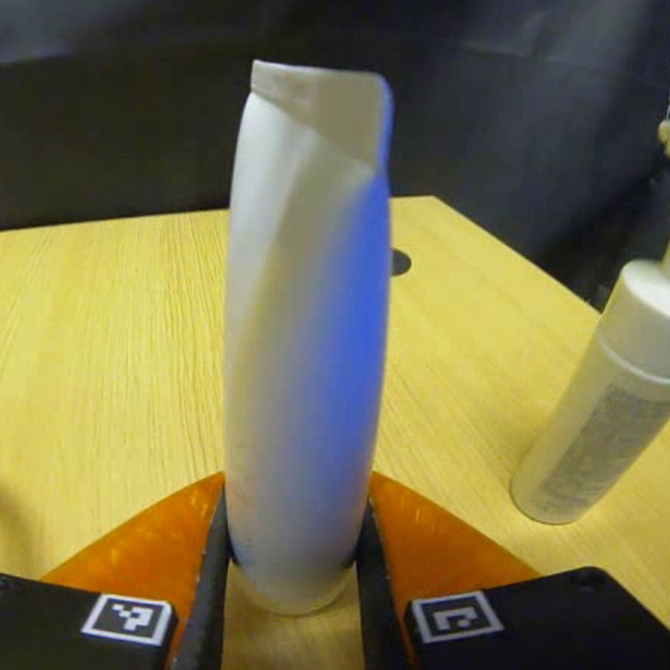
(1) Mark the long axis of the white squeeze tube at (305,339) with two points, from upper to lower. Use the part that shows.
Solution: (318,63) and (290,613)
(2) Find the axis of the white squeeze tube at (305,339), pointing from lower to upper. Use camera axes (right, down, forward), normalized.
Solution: (0.06, -0.94, -0.34)
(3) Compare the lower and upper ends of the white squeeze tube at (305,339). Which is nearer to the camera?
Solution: upper
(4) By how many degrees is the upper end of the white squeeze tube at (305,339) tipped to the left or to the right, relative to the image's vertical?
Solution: right by 3 deg
